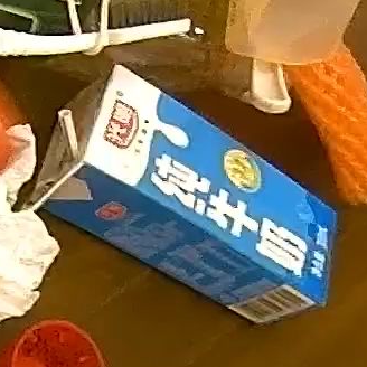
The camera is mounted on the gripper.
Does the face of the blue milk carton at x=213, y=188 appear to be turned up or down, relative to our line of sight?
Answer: Up.
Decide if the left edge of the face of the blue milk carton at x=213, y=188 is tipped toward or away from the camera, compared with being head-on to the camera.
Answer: Toward the camera.
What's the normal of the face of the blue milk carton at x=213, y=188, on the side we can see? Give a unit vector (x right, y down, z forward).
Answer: [0.63, -0.37, -0.68]
